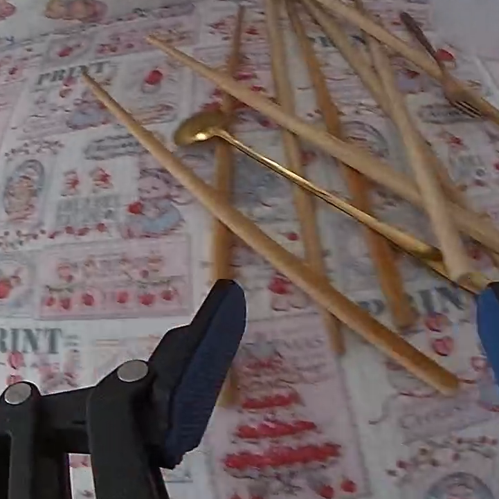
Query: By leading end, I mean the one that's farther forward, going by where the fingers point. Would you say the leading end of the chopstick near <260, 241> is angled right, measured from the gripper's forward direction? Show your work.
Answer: Ends: left <81, 73>; right <456, 389>
Axis, right to left (right, down, forward): x=-0.71, y=-0.60, z=0.37
Fingers: x=0.22, y=-0.42, z=0.88
Result: no
